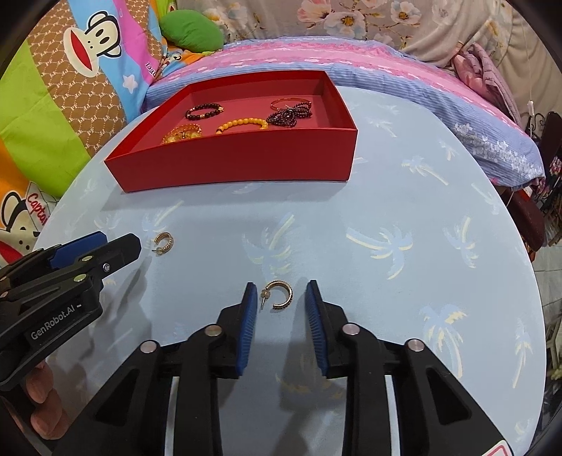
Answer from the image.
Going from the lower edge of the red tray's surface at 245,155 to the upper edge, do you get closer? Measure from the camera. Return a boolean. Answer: True
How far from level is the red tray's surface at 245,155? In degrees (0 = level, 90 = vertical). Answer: 89 degrees.
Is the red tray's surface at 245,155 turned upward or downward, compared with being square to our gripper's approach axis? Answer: Downward.
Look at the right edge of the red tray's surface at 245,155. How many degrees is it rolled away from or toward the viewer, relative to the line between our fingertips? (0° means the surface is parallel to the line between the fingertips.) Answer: 3 degrees toward the viewer.
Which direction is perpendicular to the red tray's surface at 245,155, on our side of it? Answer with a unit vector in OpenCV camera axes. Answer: x=-0.06, y=0.82, z=-0.57
